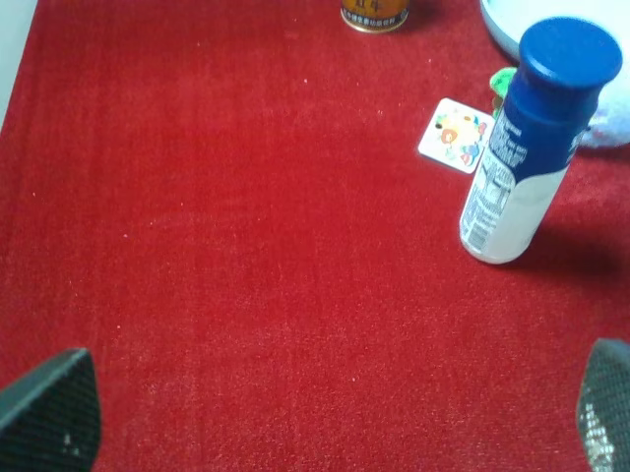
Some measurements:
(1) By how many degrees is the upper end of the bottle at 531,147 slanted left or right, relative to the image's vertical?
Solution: right by 22 degrees
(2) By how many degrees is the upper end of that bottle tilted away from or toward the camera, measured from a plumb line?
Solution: away by 2 degrees
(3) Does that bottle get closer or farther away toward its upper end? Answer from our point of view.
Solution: closer
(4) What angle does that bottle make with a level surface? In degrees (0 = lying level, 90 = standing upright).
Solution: 87 degrees
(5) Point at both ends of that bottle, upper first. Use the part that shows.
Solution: 583,20 and 484,261
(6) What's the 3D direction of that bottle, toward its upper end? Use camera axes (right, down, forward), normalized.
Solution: (-0.02, -0.56, -0.83)
